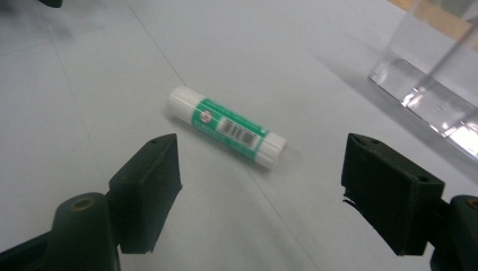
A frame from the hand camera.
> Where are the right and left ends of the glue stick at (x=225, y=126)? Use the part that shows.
(x=280, y=155) and (x=170, y=95)
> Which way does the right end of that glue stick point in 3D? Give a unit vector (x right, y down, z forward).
(0.85, 0.46, -0.26)
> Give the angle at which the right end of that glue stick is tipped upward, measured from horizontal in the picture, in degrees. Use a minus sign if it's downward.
-28
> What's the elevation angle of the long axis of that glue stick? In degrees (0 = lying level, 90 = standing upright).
0°
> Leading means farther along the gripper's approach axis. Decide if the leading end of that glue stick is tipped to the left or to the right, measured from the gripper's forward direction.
left
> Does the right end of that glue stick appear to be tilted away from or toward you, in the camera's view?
toward
